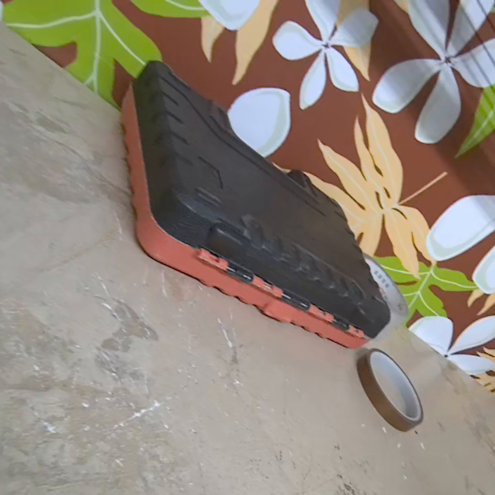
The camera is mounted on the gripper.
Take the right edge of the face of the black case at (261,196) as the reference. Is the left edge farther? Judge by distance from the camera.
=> Nope.
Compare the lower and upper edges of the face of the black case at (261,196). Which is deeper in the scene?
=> Upper.
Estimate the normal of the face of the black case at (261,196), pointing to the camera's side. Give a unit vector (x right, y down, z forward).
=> x=0.61, y=-0.67, z=-0.42
